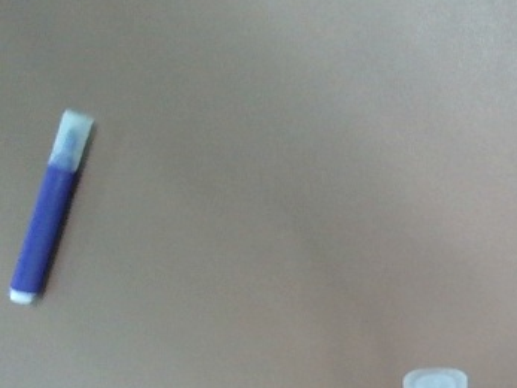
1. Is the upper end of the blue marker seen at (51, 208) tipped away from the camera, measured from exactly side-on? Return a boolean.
False
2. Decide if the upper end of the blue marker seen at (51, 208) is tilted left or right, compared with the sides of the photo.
Right
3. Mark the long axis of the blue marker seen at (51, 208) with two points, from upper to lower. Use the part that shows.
(80, 114) and (21, 303)
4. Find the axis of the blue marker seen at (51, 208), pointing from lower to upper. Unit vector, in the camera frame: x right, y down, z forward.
[0.35, -0.93, -0.09]
